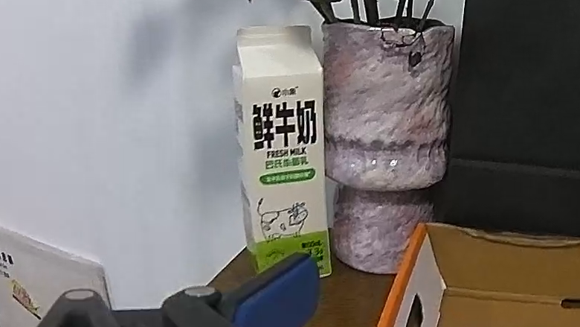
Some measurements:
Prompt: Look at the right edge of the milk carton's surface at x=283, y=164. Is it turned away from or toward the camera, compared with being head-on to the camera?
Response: Away

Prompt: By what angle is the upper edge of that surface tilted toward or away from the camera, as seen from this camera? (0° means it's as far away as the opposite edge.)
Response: Toward by 17°

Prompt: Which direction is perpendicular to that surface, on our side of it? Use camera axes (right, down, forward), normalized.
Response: (0.22, 0.29, -0.93)

